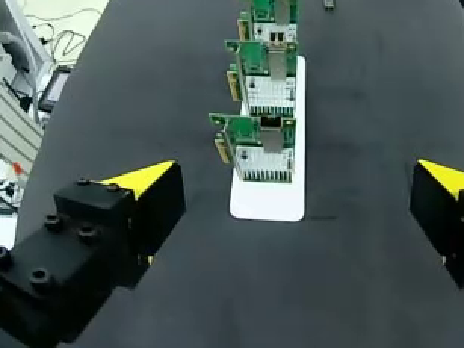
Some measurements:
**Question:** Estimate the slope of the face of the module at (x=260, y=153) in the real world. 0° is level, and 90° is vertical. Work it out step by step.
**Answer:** Normal (right, down, forward): (-0.15, 0.92, -0.37)
Up: (-0.18, -0.34, -0.92)
Result: 87 deg

